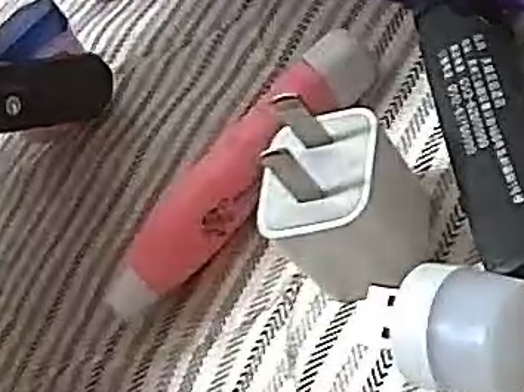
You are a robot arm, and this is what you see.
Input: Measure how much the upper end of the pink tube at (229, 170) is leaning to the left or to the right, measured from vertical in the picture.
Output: 38° right
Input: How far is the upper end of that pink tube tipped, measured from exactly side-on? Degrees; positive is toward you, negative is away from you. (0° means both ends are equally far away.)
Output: 3
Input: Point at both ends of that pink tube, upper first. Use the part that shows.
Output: (349, 27) and (122, 321)
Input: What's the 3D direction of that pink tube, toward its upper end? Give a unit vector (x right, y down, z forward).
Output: (0.65, -0.76, -0.05)
